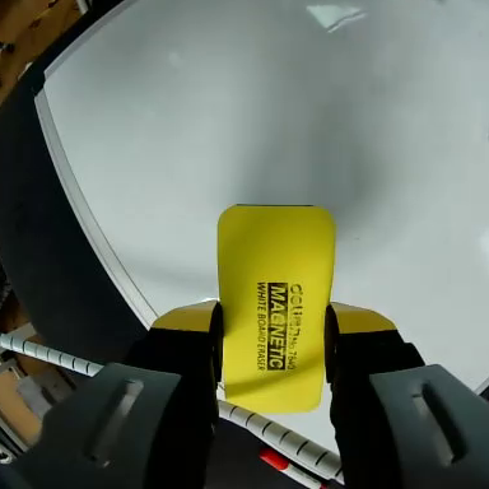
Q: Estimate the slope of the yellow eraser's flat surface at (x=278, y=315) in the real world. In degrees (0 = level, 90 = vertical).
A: 1°
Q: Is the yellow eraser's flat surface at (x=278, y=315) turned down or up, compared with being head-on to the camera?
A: down
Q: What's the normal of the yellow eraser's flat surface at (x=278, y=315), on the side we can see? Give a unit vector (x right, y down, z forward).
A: (-0.09, 0.15, -0.98)
